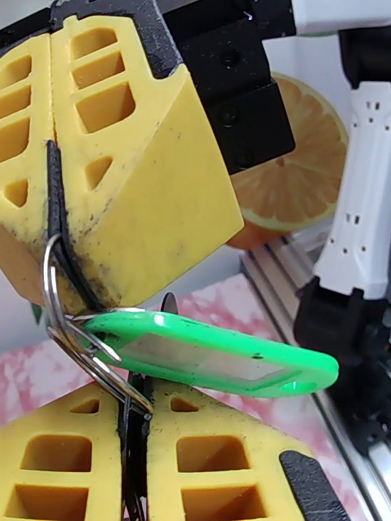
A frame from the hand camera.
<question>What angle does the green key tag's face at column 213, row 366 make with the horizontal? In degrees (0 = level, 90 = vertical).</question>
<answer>74 degrees.</answer>
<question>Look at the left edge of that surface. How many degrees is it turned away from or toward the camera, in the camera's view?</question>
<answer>4 degrees toward.</answer>
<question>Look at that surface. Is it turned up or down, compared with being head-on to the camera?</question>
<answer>Down.</answer>
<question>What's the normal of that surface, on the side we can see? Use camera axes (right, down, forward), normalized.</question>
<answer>x=0.02, y=0.80, z=-0.60</answer>
